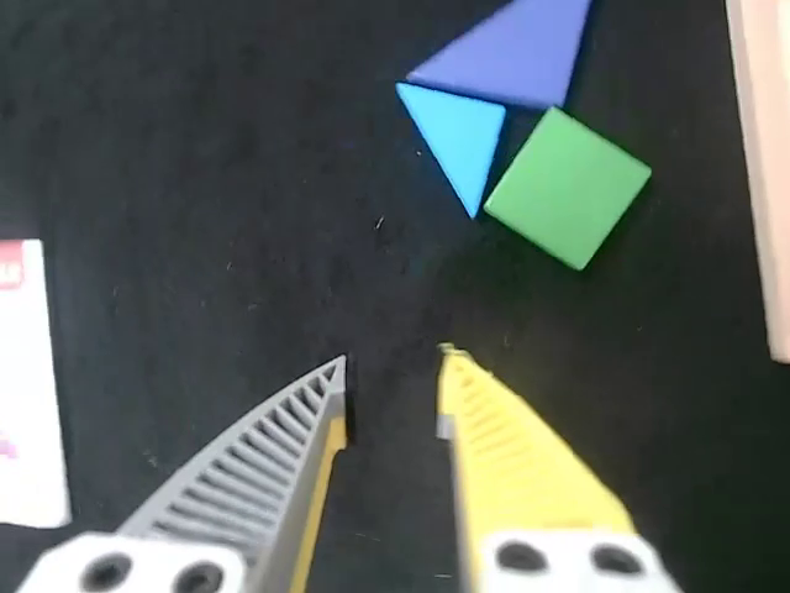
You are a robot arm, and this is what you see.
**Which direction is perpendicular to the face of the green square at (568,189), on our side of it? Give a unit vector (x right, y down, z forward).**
[-0.11, 0.06, -0.99]

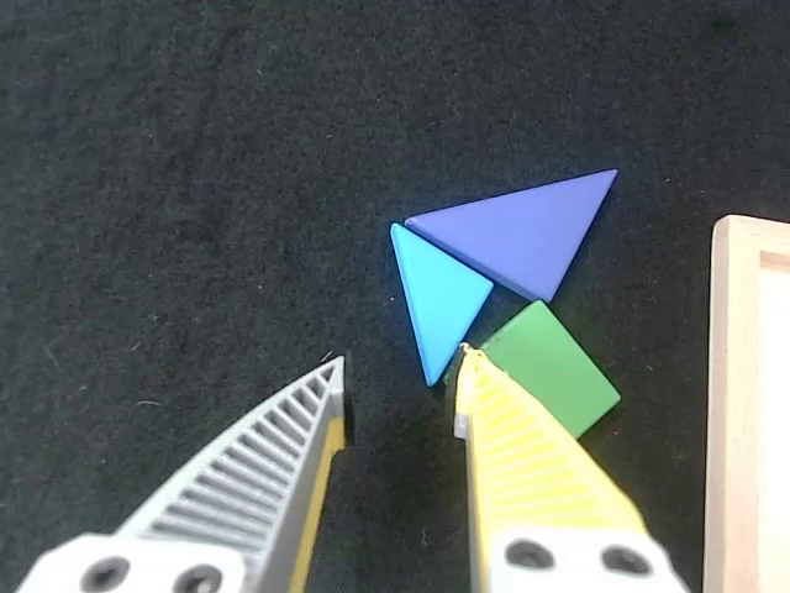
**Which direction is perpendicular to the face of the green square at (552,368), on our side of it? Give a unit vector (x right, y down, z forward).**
[0.06, -0.18, -0.98]

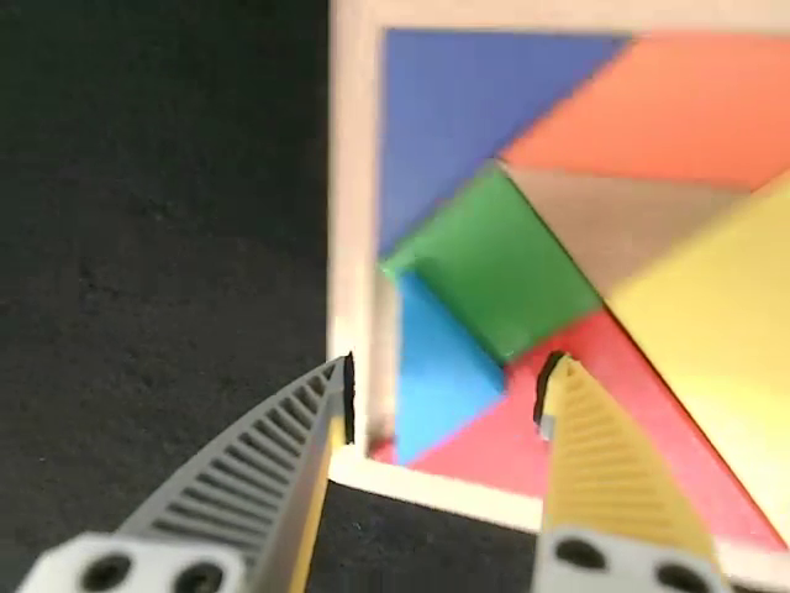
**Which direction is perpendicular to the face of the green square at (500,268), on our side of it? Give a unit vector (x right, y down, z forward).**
[-0.25, 0.28, -0.93]

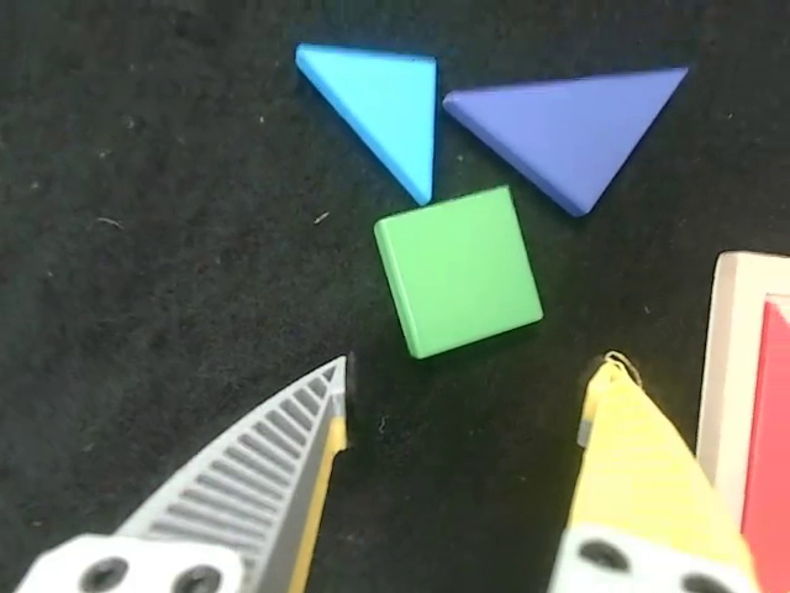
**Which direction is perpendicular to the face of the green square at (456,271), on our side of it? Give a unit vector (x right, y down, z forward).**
[0.18, 0.02, -0.98]

